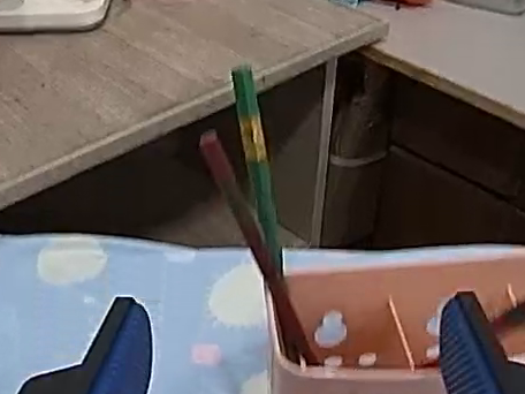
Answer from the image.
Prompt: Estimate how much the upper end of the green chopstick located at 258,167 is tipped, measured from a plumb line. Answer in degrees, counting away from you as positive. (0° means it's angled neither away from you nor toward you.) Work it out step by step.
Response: Ends: upper 240,65; lower 277,269
Axis, lower to upper (right, down, forward): (-0.17, -0.92, -0.35)
Up: (0.02, -0.76, -0.65)
Result: 19

